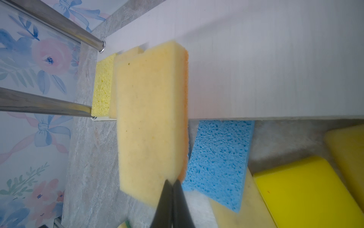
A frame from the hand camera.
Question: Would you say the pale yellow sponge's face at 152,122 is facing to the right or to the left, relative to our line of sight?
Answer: left

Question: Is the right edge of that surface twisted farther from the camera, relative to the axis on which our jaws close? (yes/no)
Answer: no

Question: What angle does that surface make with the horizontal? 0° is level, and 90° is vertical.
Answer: 8°

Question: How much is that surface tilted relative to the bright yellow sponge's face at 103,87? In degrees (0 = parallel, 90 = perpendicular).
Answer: 7°

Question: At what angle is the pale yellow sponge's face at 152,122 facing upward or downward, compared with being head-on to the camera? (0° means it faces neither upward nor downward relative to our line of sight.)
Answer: 4° down

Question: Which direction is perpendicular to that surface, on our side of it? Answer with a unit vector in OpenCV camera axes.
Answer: x=-0.48, y=0.00, z=-0.88

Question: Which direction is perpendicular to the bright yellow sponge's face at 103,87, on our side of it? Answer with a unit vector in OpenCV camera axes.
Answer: x=-0.48, y=-0.13, z=-0.87

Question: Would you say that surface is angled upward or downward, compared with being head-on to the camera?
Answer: up

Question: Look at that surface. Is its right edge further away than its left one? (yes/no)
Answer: no

